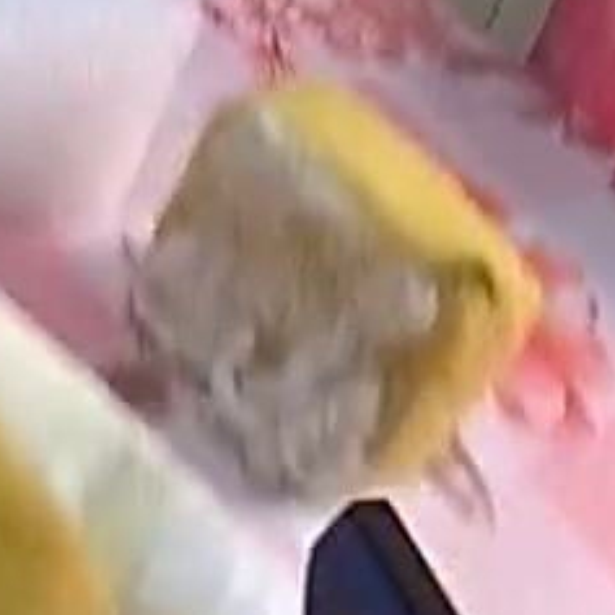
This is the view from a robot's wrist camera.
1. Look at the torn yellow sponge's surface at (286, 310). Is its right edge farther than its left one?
No
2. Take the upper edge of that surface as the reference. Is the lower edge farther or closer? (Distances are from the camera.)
Farther
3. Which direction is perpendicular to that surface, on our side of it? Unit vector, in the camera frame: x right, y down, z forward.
x=-0.60, y=0.20, z=-0.77
